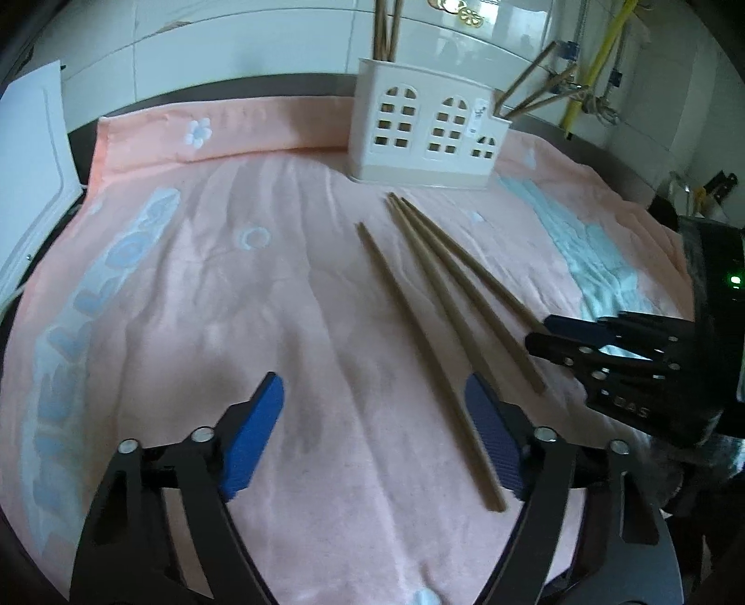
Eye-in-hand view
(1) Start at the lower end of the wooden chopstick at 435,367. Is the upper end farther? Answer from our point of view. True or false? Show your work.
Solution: Ends: upper 359,223; lower 504,510
Axis, lower to upper (right, down, forward): (-0.33, -0.75, 0.58)
Result: true
